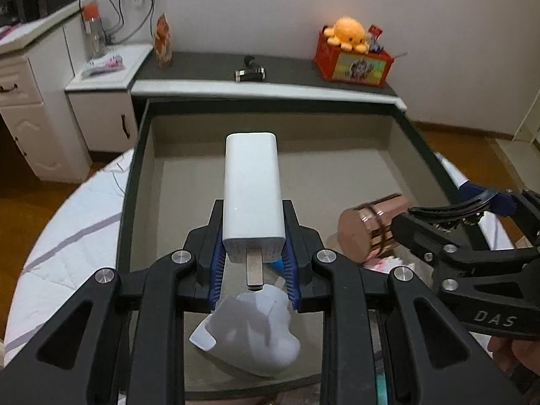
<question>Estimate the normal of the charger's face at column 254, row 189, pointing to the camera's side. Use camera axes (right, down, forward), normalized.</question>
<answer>(0.05, -0.44, -0.90)</answer>
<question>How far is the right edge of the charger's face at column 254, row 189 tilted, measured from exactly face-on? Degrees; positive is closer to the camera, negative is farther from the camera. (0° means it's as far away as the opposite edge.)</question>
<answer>0</answer>
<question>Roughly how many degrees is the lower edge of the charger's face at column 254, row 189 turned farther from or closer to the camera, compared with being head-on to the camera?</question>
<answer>29° closer</answer>
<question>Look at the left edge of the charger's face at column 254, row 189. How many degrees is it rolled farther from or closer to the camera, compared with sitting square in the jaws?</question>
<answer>1° farther</answer>
